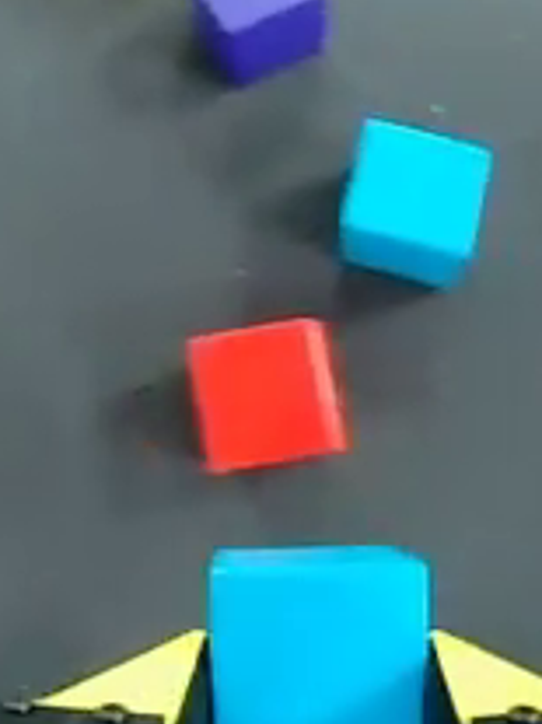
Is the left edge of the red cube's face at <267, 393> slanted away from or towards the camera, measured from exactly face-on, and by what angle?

4 degrees away from the camera.

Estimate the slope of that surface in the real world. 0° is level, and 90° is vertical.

1 degree.

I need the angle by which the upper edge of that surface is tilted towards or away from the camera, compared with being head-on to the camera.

6 degrees away from the camera.

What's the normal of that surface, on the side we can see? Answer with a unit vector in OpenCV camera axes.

[-0.07, -0.15, -0.99]

